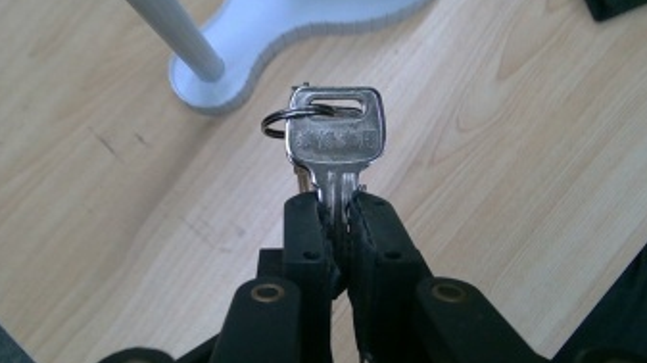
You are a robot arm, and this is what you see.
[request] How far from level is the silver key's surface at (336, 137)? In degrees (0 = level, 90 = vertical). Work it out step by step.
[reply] Normal (right, down, forward): [0.07, -0.09, -0.99]
Up: [-0.06, -0.17, -0.98]
Result: 9°
